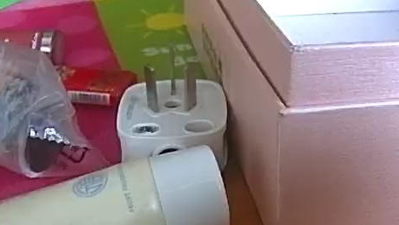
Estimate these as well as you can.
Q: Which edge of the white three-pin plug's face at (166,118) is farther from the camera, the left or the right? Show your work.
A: Normal (right, down, forward): [-0.12, -0.83, -0.54]
Result: Left
